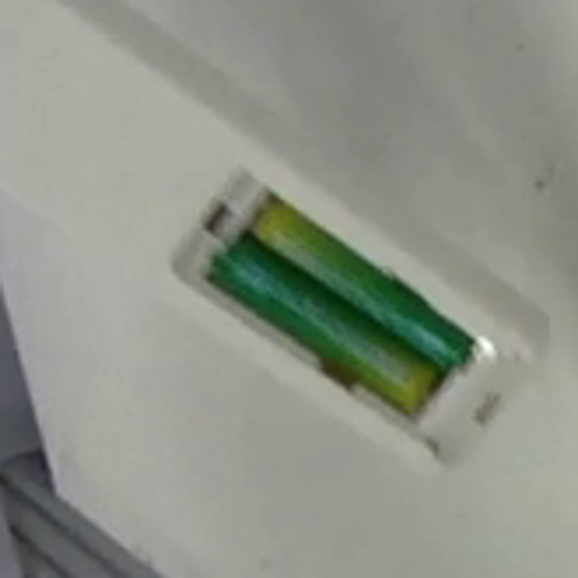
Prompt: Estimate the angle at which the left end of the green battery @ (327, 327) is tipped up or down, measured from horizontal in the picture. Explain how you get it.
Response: Ends: left (219, 252); right (429, 397)
Result: Up by 35°

